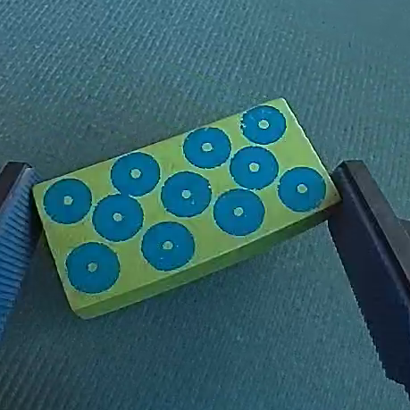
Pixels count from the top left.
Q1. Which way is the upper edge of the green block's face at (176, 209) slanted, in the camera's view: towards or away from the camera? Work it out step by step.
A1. Normal (right, down, forward): (0.03, -0.33, -0.94)
Result: away from the camera

